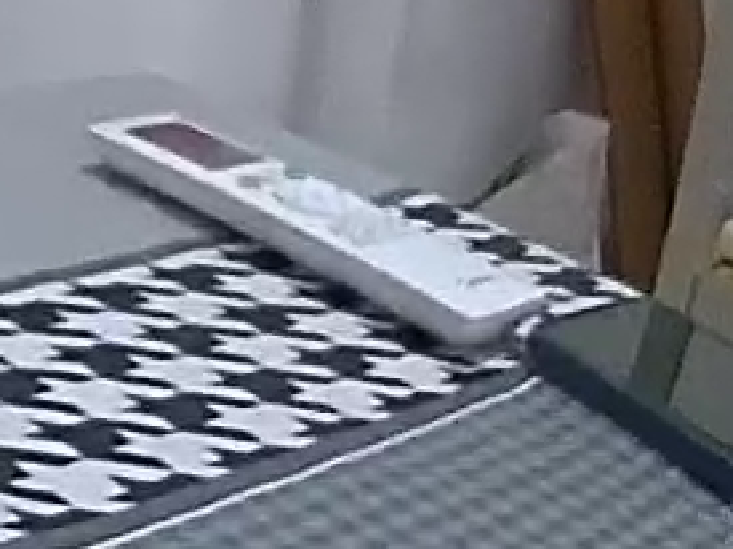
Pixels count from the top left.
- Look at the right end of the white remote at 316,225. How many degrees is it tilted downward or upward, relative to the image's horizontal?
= 26° down
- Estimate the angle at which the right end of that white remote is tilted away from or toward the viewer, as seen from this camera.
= 34° toward
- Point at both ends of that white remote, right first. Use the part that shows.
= 535,338 and 93,119
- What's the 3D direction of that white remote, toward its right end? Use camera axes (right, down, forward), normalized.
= [0.78, 0.37, -0.51]
